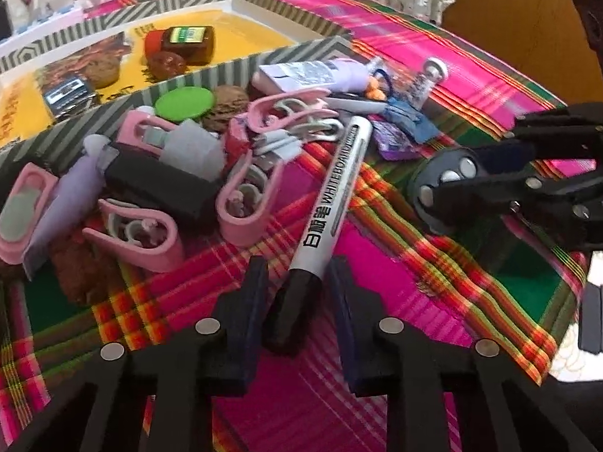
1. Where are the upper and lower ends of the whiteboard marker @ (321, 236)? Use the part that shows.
(363, 117) and (275, 352)
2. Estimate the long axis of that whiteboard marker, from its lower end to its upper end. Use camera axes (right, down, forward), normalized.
(0.32, -0.76, 0.57)
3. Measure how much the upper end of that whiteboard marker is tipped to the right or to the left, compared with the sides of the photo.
To the right by 20°
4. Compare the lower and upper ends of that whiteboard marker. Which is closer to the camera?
The lower end
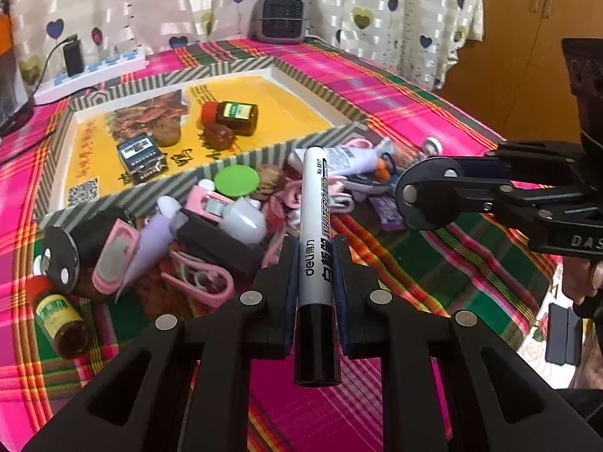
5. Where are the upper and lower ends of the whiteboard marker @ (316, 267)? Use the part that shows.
(314, 147) and (317, 386)
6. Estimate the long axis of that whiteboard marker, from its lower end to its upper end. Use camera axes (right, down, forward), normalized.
(0.03, -0.78, 0.63)
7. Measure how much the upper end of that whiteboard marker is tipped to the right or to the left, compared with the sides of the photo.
To the left by 1°
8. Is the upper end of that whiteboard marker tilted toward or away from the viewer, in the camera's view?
Away from the viewer
